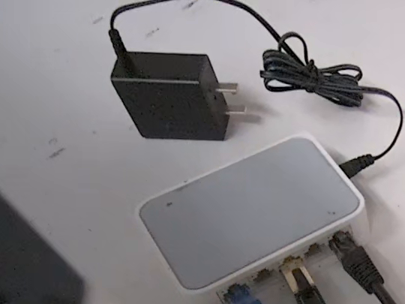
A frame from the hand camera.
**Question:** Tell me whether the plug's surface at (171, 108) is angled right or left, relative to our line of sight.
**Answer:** Left.

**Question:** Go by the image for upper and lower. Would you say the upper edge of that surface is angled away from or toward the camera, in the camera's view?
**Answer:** Toward.

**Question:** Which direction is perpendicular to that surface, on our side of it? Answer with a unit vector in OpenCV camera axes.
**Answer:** x=-0.23, y=0.66, z=-0.71

